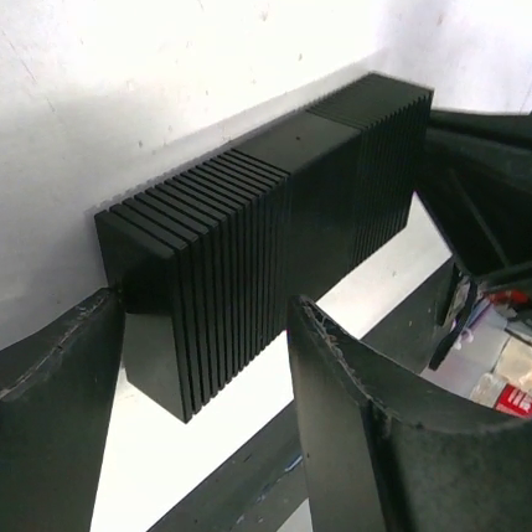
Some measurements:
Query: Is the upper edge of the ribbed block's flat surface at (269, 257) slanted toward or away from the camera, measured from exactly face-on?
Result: Toward the camera.
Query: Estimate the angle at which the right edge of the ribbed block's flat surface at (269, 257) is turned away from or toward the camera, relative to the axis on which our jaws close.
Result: 47 deg away from the camera.
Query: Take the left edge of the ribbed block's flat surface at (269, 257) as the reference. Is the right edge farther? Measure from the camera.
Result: Yes.
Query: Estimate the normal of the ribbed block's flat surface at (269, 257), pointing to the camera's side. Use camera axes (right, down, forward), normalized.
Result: (0.76, 0.39, -0.51)
